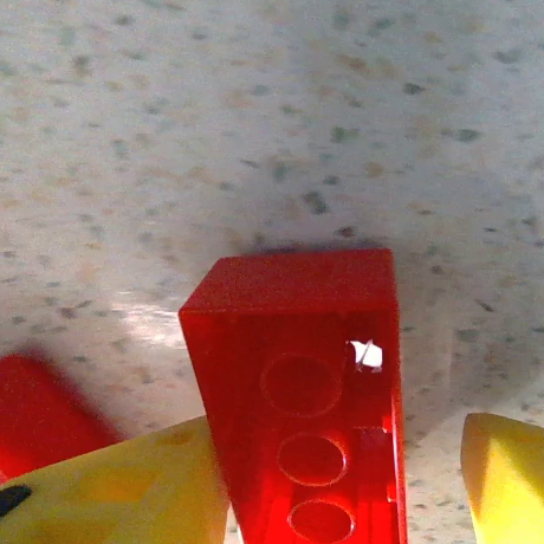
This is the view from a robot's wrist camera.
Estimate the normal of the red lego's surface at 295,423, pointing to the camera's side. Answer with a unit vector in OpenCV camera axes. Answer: [-0.17, 0.41, -0.90]
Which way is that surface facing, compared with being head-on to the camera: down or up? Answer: Down
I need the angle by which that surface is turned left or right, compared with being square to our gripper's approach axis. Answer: 2° left
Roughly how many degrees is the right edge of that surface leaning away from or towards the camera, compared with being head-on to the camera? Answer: 9° towards the camera
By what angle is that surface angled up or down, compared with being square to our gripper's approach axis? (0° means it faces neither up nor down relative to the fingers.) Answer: 3° up
